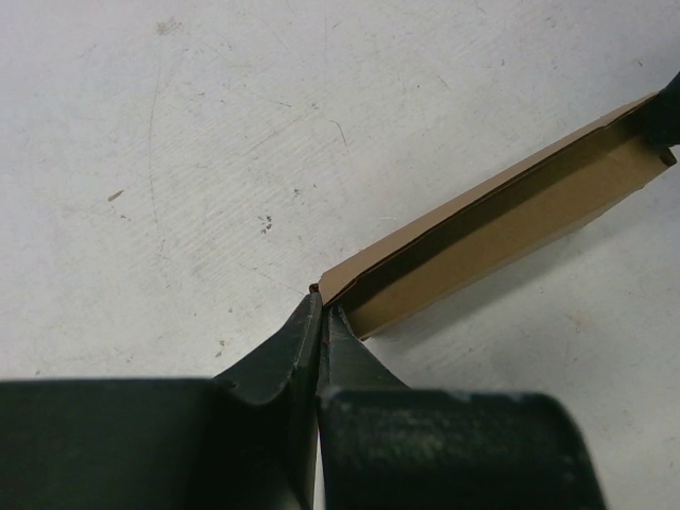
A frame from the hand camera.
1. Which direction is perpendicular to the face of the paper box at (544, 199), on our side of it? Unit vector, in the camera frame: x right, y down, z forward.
(-0.06, 0.03, -1.00)
